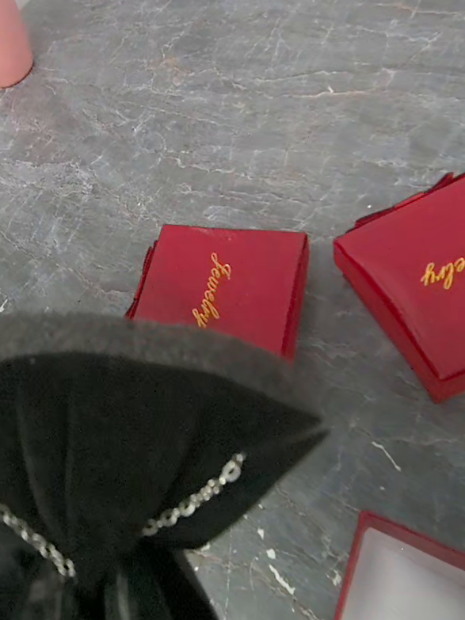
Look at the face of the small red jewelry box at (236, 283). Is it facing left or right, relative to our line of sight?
left
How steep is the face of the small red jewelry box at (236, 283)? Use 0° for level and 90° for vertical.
0 degrees
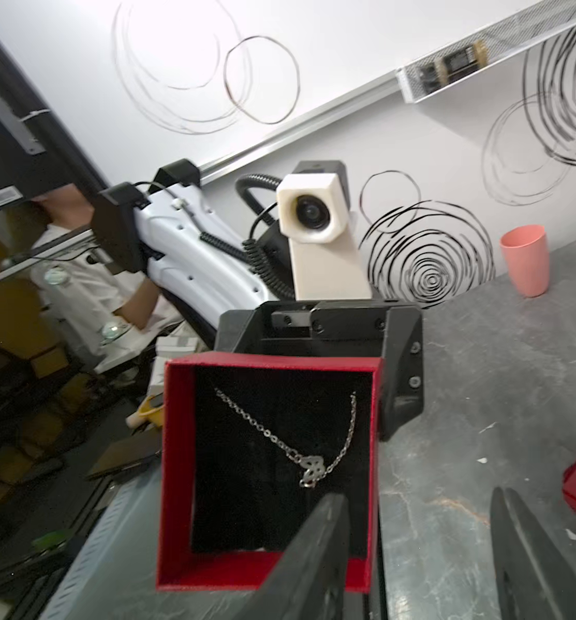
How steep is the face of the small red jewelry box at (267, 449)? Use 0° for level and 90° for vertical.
61 degrees
